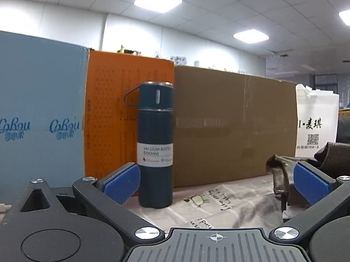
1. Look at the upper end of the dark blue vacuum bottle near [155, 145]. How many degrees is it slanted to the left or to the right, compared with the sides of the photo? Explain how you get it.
Ends: upper [155, 81]; lower [158, 208]
Result: 1° left
